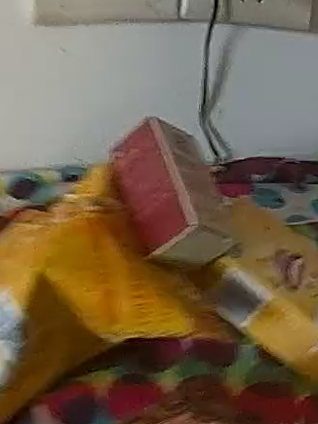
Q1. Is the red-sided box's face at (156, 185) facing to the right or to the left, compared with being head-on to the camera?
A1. left

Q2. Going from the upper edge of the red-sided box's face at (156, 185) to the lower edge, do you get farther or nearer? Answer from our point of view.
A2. nearer

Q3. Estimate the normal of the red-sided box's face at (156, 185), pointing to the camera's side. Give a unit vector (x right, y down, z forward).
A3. (-0.65, -0.27, -0.71)

